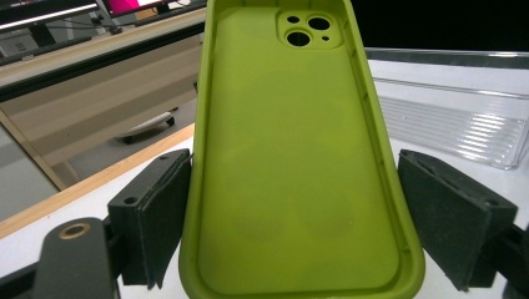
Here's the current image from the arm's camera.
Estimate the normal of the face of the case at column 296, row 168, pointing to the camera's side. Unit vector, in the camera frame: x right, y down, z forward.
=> [0.02, -0.42, -0.91]
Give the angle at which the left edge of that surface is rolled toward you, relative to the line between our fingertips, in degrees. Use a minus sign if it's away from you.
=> 1
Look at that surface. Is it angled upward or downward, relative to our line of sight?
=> Up
